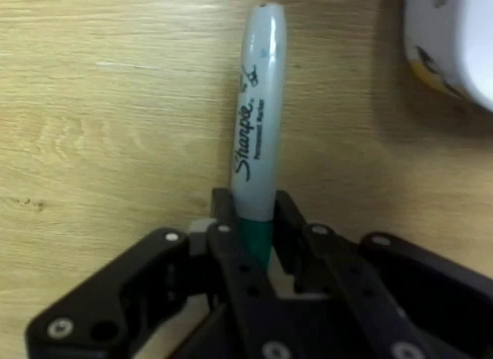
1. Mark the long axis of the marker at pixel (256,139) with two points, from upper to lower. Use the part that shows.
(263,4) and (251,265)
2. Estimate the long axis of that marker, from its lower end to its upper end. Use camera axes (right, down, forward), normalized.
(0.04, -0.99, -0.11)
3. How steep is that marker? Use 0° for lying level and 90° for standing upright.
13 deg
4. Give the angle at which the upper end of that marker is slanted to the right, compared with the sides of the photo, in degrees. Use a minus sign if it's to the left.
3
